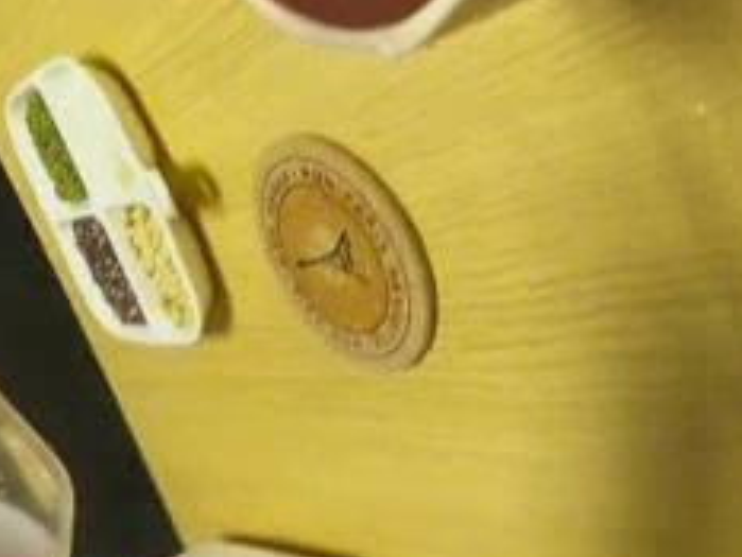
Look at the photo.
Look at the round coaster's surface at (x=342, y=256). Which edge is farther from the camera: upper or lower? lower
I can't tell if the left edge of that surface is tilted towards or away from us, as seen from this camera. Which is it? away
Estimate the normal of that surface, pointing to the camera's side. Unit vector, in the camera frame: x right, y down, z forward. (-0.77, 0.37, -0.51)
